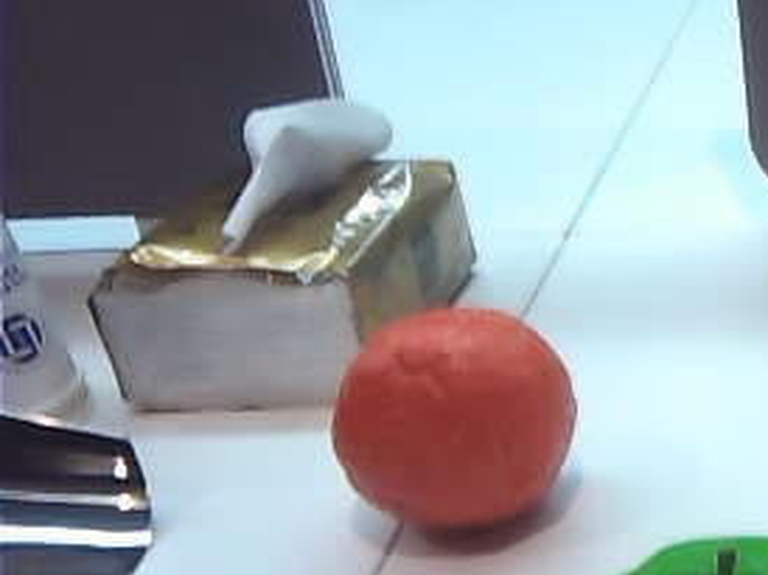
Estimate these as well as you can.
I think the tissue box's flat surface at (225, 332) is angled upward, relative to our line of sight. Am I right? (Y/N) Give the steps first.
Normal (right, down, forward): x=-0.36, y=0.37, z=-0.86
Result: N
